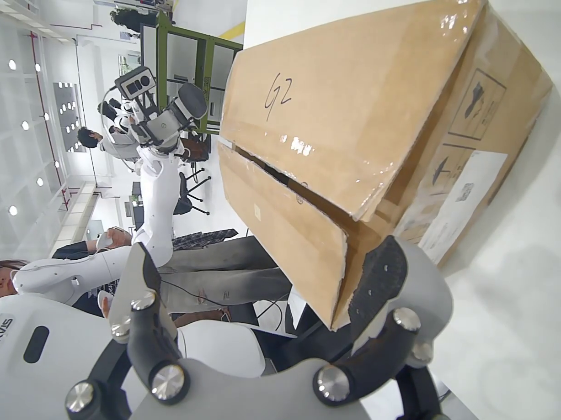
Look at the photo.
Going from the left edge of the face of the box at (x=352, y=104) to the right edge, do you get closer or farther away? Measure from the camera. closer
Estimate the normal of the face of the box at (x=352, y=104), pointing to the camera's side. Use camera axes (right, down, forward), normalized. x=-0.81, y=-0.07, z=-0.58
